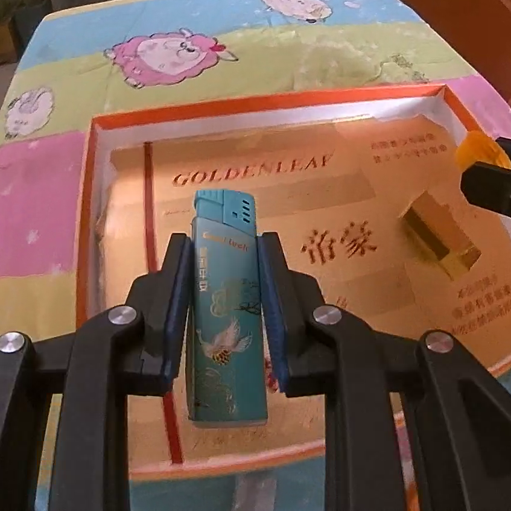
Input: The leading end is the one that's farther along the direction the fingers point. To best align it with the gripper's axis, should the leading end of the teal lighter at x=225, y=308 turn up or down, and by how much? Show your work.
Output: Ends: upper x=222, y=189; lower x=228, y=426
Axis, lower to upper (right, down, forward): x=-0.06, y=-0.95, z=0.31
Fingers: x=-0.08, y=-0.53, z=0.84
Result: turn it down by 40°
